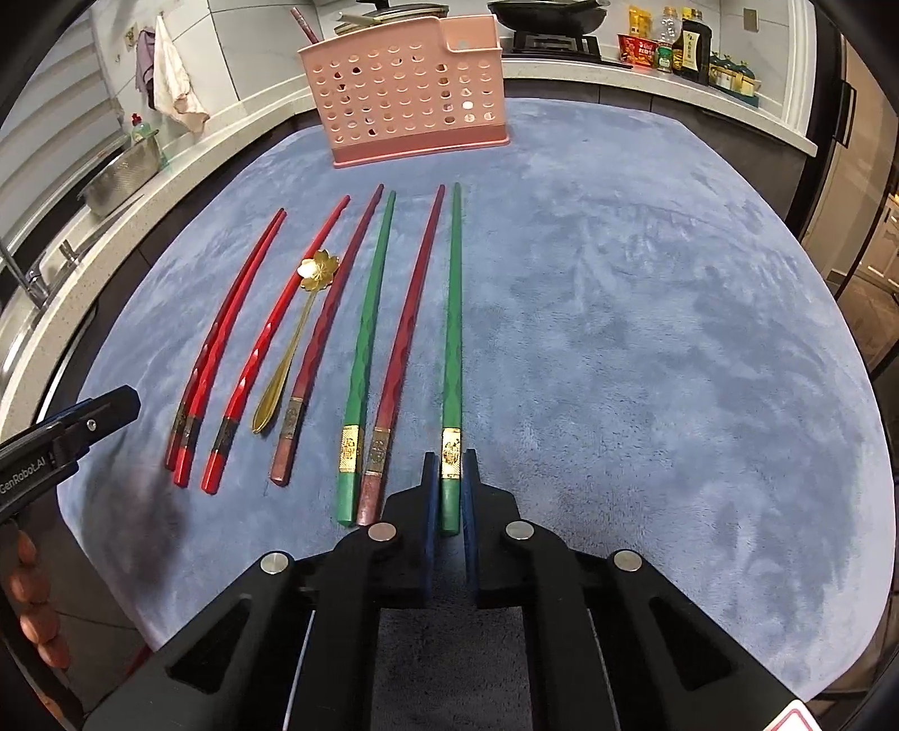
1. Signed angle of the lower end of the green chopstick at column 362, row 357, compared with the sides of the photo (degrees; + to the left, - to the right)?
8
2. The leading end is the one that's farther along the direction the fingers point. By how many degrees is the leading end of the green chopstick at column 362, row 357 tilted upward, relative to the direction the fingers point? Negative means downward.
41
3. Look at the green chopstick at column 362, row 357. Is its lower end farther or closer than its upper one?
closer
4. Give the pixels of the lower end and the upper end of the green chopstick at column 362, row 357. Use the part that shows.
column 346, row 525 and column 393, row 191
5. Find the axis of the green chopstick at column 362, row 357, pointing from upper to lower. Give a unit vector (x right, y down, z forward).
x=0.03, y=0.81, z=-0.59
